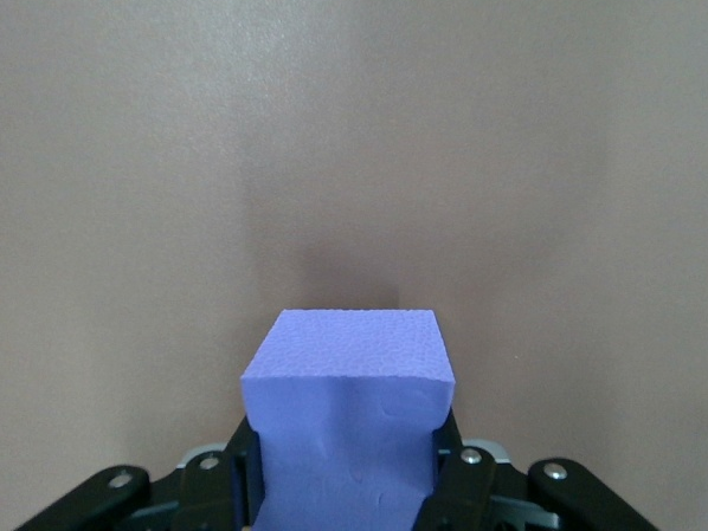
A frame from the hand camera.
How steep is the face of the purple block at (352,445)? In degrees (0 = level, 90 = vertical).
2°
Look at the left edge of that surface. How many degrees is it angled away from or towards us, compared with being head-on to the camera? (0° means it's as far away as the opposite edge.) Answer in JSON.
{"direction": "away", "degrees": 3}
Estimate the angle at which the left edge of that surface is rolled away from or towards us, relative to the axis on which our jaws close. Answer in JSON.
{"direction": "none", "degrees": 0}
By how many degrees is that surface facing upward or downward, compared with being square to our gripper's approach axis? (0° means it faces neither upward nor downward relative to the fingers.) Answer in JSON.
{"direction": "down", "degrees": 2}
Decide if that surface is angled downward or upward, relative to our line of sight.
down
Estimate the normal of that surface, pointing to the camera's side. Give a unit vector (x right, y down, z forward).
(-0.04, 0.19, -0.98)
